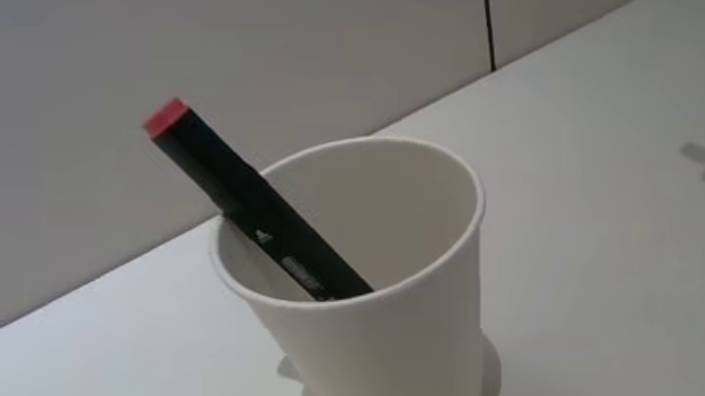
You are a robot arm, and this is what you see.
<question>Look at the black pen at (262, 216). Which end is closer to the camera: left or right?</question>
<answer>The left end</answer>
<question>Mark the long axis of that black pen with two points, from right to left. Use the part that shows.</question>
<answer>(355, 308) and (156, 111)</answer>
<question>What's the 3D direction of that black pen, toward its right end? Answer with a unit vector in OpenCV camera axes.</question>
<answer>[0.63, 0.72, 0.30]</answer>
